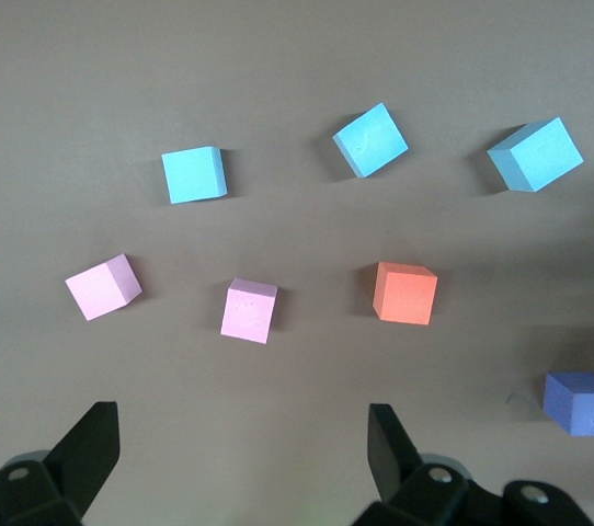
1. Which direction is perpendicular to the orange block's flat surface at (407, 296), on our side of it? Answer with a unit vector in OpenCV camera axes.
x=-0.01, y=0.21, z=-0.98
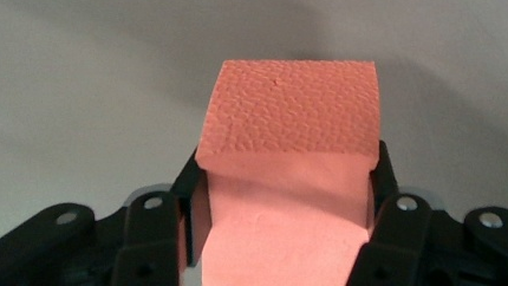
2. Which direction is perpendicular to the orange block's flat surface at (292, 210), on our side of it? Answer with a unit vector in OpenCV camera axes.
x=-0.12, y=0.59, z=-0.80
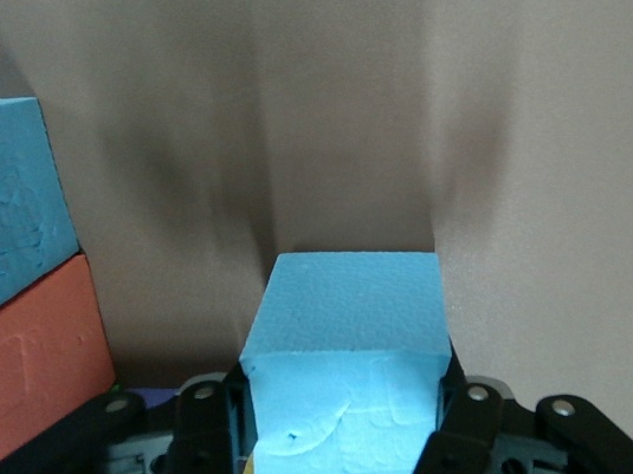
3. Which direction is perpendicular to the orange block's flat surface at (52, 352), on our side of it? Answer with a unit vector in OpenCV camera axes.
x=0.98, y=-0.01, z=-0.17
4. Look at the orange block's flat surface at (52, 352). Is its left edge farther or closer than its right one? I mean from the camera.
closer
